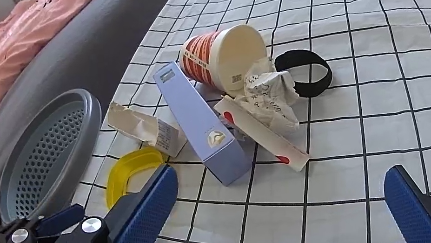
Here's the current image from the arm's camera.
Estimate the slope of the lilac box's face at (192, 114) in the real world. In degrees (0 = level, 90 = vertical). 0°
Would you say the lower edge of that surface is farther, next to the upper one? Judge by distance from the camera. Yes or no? No
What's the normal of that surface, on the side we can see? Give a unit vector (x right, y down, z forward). x=-0.41, y=-0.59, z=-0.69
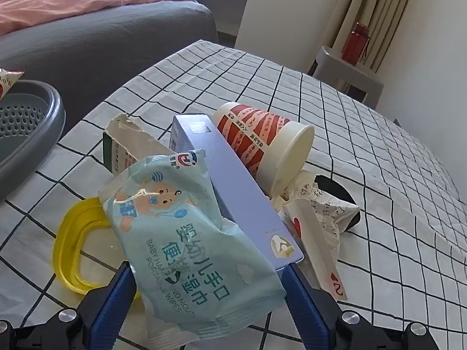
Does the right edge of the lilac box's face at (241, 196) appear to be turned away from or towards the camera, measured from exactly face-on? Away from the camera
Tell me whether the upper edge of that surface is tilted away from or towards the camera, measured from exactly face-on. Away from the camera
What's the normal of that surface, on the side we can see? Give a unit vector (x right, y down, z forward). x=0.27, y=-0.71, z=-0.65
